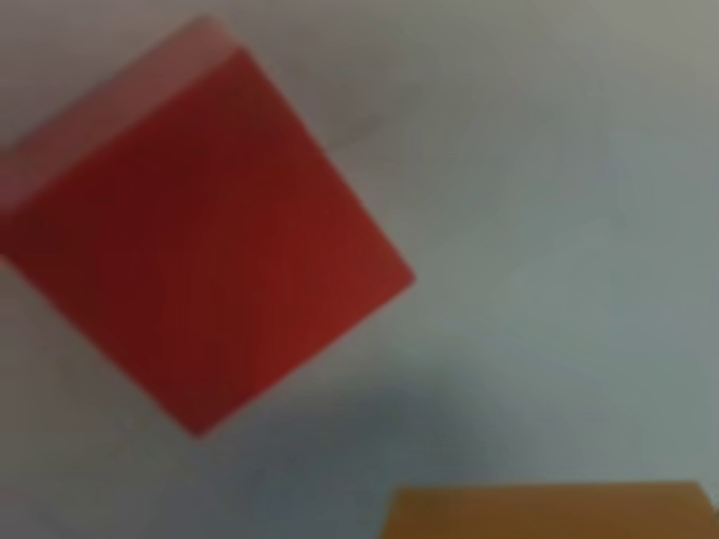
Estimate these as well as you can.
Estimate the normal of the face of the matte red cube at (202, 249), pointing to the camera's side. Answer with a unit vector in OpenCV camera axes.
(0.21, 0.32, -0.92)
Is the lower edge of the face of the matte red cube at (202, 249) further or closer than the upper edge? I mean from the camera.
further
